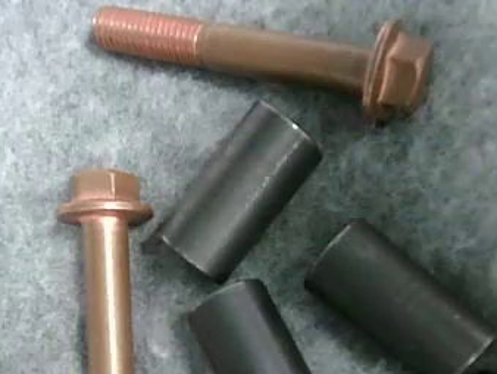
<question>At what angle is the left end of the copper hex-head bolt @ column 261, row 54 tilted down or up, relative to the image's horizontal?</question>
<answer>10° up</answer>
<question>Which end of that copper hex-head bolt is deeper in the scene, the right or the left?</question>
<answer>the left end</answer>
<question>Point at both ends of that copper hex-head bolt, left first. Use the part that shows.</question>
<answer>column 93, row 25 and column 428, row 82</answer>
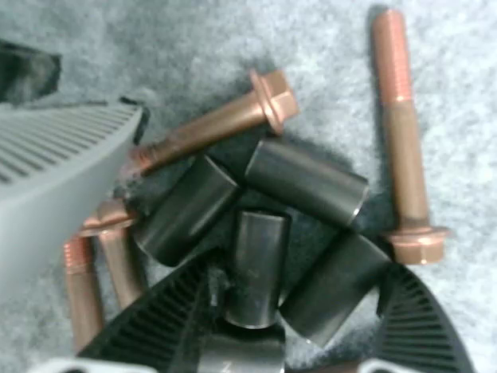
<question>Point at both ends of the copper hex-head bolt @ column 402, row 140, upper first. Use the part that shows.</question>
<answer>column 386, row 10 and column 419, row 263</answer>
